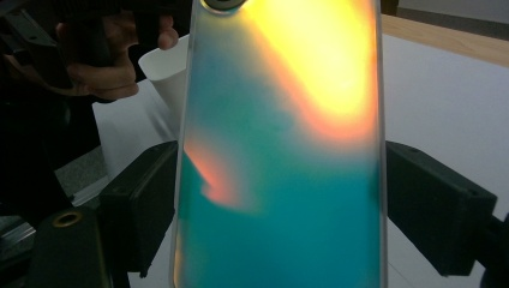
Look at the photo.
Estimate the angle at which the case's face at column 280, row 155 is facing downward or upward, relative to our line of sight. 3 deg upward
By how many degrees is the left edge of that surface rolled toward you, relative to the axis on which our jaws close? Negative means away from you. -4
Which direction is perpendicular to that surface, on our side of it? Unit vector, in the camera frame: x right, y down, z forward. x=-0.06, y=-0.10, z=-0.99
